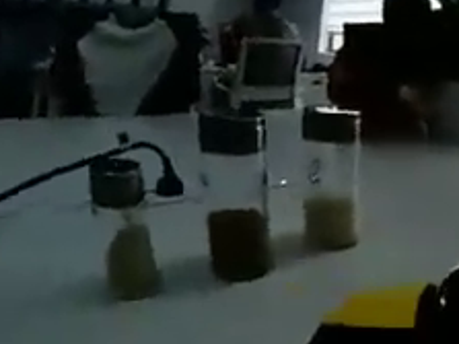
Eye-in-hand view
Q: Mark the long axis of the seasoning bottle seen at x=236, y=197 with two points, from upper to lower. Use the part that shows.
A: x=234, y=113 and x=245, y=281
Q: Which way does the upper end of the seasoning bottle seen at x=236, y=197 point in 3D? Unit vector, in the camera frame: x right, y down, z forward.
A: (-0.02, -0.97, -0.26)
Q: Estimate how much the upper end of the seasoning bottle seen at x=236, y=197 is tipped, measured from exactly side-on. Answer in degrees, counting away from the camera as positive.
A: -19
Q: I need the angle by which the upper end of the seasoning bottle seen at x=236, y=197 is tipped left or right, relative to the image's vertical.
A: 4 degrees left
